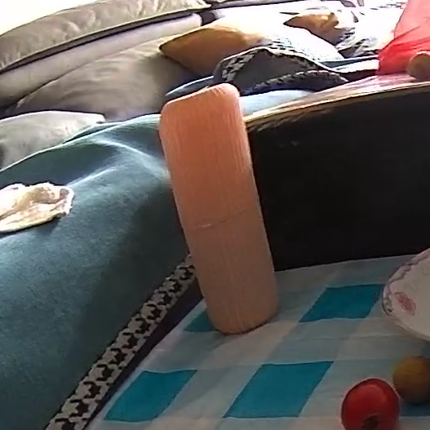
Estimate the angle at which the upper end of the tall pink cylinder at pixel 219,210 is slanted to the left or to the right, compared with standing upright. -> To the right by 3°.
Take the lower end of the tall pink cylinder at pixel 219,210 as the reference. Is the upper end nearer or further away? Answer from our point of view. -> Nearer.
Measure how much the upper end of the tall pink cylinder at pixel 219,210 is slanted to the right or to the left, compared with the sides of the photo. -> To the left by 13°.
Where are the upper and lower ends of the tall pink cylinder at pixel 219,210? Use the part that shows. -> 195,91 and 250,329
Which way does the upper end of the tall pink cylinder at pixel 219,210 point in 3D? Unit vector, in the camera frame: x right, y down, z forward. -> x=-0.28, y=-0.94, z=-0.21
